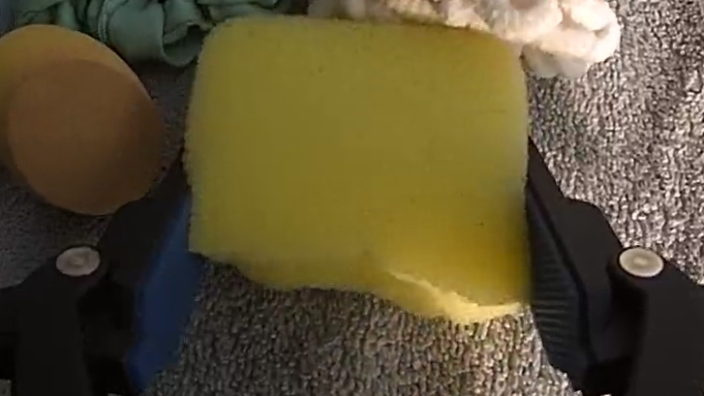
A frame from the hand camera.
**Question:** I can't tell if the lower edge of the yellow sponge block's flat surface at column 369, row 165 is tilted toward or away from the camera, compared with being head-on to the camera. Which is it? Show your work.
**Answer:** Normal (right, down, forward): x=0.05, y=-0.27, z=-0.96
Result: toward

